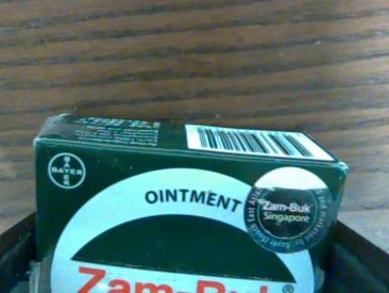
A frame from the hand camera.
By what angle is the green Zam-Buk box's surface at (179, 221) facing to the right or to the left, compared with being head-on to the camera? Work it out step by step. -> Normal (right, down, forward): x=0.05, y=0.25, z=-0.97
Result: 1 deg right
